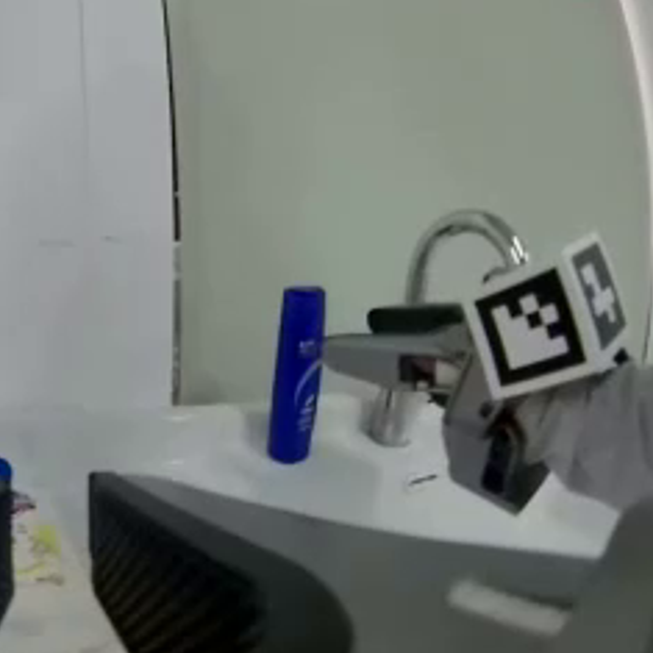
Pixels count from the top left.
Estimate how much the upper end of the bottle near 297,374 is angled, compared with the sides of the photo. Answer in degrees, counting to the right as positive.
6
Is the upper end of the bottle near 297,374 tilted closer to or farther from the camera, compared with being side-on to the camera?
Closer.
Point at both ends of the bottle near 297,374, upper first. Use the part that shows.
303,286 and 285,463
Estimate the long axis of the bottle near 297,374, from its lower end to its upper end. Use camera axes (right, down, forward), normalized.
(0.08, -0.98, -0.21)
